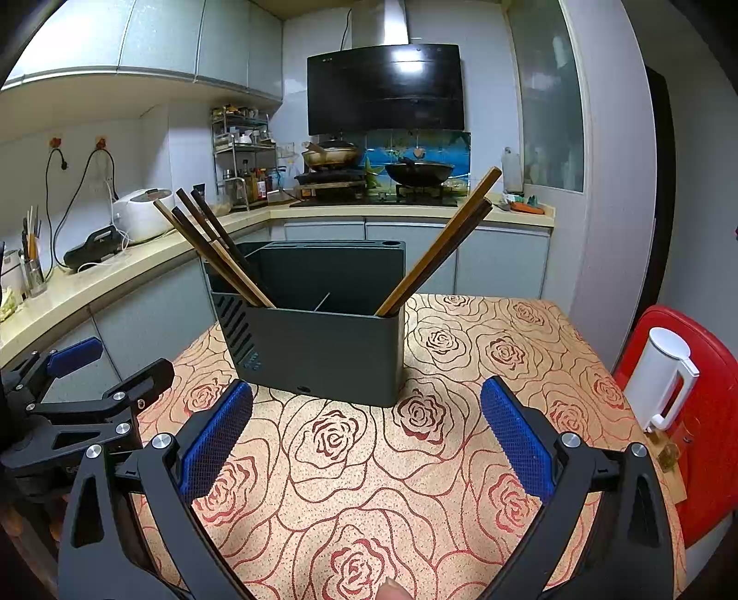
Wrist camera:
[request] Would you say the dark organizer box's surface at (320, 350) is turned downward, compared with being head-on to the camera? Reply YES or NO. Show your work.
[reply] Normal (right, down, forward): (-0.23, 0.44, -0.87)
Result: YES
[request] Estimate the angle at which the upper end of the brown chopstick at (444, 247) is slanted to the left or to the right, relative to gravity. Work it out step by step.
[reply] Ends: upper (506, 175); lower (379, 318)
Axis, lower to upper (right, down, forward): (0.47, -0.58, -0.66)
Up: (-0.04, -0.91, -0.42)
Result: To the right by 36 degrees.
